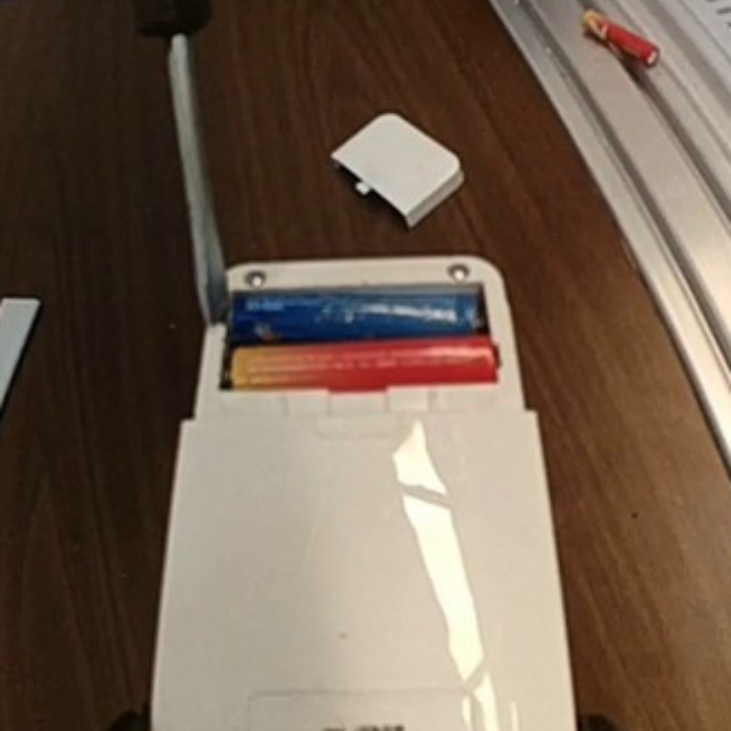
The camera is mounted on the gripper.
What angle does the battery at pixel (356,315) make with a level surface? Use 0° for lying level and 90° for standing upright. 18 deg
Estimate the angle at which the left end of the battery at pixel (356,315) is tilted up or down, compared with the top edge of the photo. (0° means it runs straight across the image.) down by 1 deg
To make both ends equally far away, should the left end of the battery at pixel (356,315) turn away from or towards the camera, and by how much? turn it away from the camera by 2 deg
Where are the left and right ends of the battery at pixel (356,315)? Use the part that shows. (227,318) and (484,313)
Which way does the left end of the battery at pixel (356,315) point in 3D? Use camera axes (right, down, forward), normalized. (-1.00, 0.02, -0.04)
